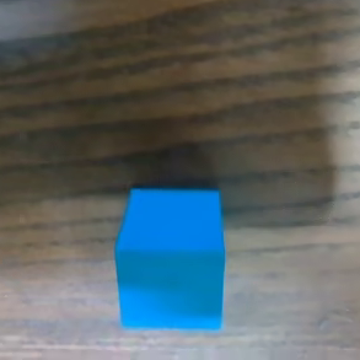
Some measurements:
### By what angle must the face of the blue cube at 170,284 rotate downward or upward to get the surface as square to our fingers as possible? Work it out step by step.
Normal (right, down, forward): (-0.05, 0.46, -0.89)
Fingers: (0.01, -0.55, 0.83)
Result: Turn it 6 degrees downward

